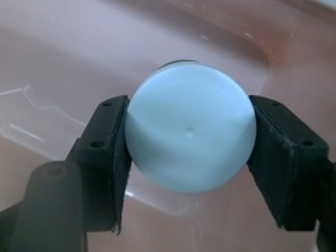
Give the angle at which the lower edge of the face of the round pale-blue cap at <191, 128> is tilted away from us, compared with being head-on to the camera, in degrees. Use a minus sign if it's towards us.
6
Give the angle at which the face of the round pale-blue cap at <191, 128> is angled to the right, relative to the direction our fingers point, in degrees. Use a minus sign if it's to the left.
-3
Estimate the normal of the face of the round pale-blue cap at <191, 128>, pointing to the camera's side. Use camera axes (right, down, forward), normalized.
[-0.01, 0.10, -0.99]
